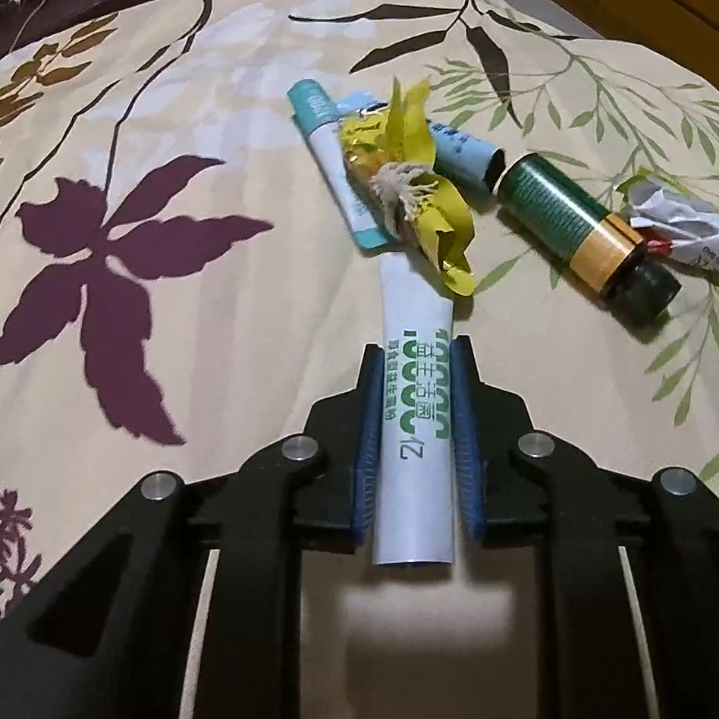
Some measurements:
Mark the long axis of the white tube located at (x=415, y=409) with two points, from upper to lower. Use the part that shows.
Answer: (x=415, y=251) and (x=416, y=564)
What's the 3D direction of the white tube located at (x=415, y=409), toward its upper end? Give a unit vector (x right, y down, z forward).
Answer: x=0.07, y=-0.87, z=0.48
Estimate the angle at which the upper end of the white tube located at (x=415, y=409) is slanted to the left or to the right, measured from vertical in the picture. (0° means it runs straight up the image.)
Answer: 0 degrees
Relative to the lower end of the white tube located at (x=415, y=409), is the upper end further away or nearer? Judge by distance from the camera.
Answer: further away
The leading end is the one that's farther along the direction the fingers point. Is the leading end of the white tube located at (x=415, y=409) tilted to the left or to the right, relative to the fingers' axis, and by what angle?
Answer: 0 degrees
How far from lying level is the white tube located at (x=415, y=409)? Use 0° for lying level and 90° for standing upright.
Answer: 6 degrees
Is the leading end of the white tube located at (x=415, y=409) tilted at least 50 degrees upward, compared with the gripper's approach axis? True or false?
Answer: false
